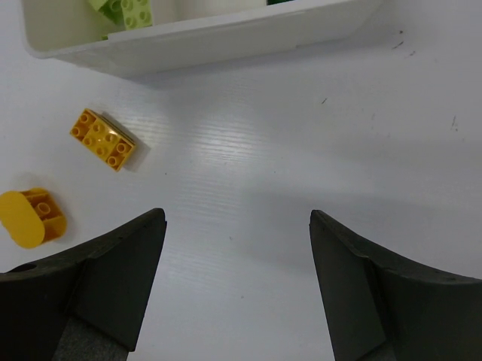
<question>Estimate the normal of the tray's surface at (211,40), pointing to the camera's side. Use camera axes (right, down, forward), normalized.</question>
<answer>[0.13, 0.98, 0.15]</answer>
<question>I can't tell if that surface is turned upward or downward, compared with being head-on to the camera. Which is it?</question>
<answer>down</answer>
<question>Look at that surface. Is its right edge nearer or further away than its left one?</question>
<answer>further away</answer>
